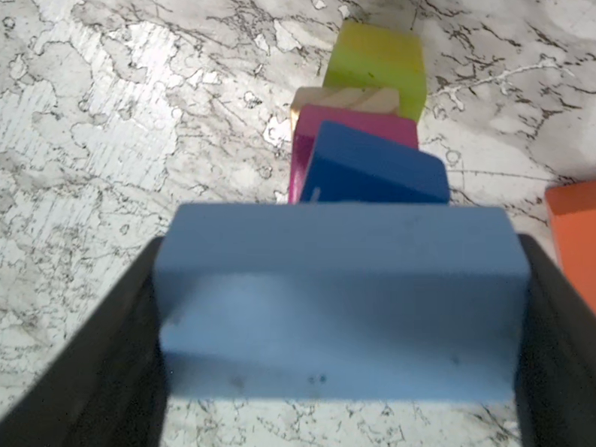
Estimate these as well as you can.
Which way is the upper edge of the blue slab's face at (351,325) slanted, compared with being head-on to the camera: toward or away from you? toward me
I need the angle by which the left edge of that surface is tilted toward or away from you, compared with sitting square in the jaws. 0°
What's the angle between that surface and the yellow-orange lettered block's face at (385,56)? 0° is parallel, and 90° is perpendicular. 85°
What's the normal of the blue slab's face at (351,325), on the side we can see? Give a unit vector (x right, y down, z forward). (-0.06, 0.69, -0.72)
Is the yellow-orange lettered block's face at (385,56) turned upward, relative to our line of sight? yes
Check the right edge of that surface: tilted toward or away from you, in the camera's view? away from me
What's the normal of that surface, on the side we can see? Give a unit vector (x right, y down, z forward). (0.19, -0.76, -0.62)
